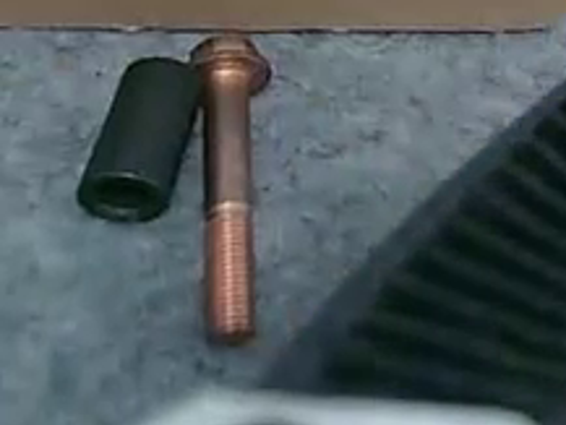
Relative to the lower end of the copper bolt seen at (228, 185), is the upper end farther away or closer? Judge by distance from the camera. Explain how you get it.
Ends: upper (228, 34); lower (228, 345)
Axis, lower to upper (right, down, forward): x=-0.08, y=-0.90, z=0.43
Result: Farther away

